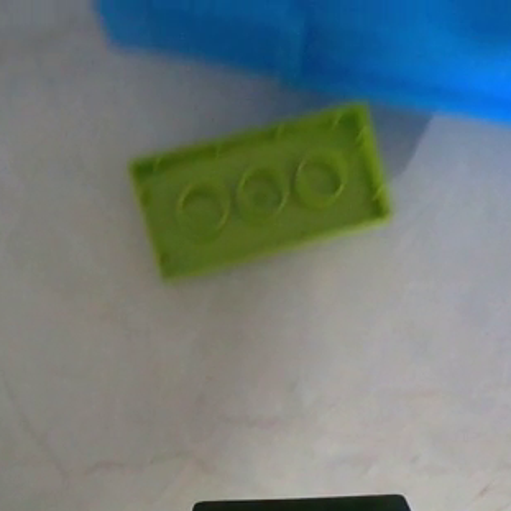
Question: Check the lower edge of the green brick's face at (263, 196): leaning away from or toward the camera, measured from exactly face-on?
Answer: toward

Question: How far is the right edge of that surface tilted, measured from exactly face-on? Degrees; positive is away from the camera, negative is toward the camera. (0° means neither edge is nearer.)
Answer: 2

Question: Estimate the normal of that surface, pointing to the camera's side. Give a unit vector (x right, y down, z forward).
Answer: [0.02, -0.11, -0.99]

